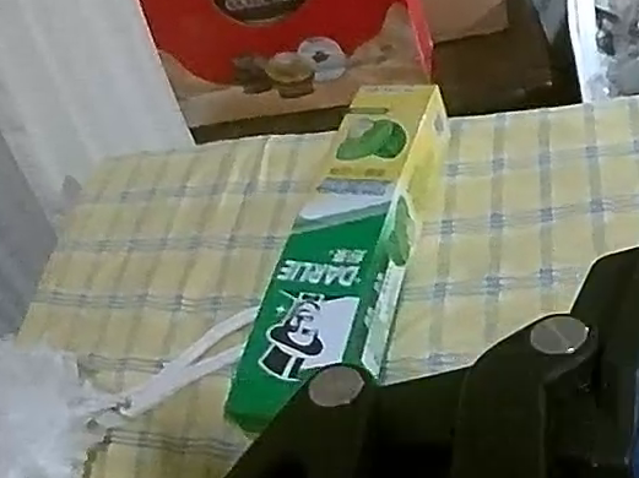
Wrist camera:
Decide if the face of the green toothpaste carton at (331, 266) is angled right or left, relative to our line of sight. left
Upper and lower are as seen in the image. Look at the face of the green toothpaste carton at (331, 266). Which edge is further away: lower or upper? upper
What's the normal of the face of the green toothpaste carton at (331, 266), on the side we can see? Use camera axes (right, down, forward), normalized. x=-0.36, y=-0.66, z=-0.66
